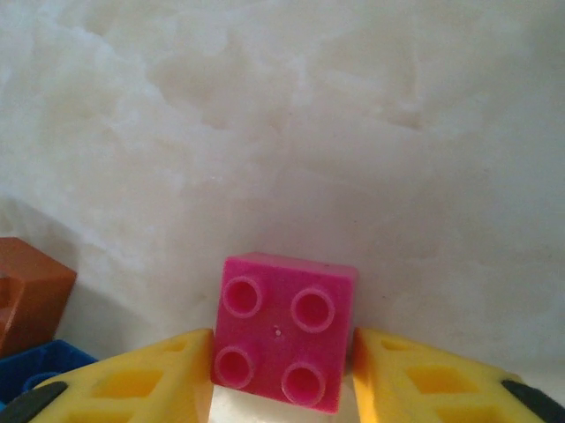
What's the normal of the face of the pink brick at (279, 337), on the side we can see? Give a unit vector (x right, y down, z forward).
x=-0.25, y=-0.05, z=-0.97
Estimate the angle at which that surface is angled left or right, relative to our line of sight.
left by 16 degrees
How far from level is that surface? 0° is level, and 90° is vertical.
0 degrees
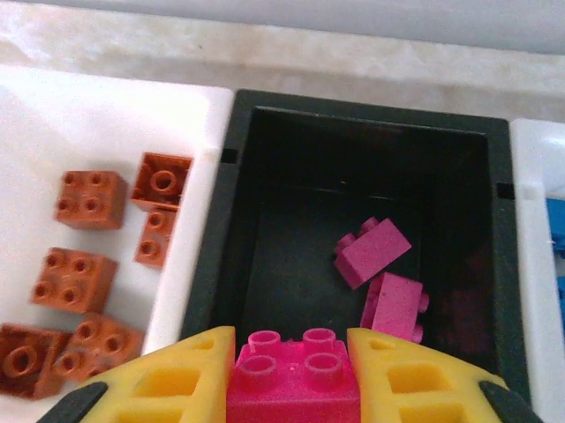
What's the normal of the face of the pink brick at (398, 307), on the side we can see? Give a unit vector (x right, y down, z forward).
x=-0.02, y=-0.33, z=-0.95
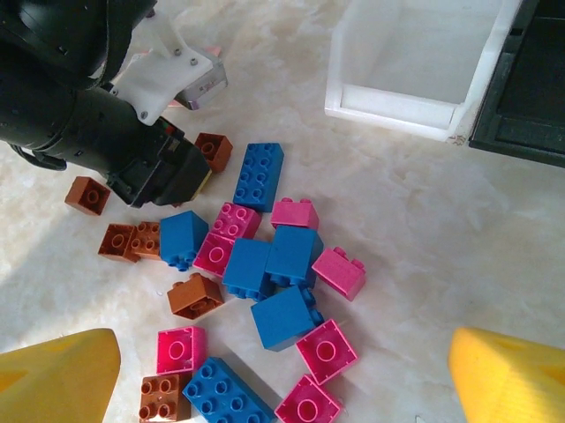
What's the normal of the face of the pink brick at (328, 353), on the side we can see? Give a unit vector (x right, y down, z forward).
x=-0.25, y=-0.51, z=-0.82
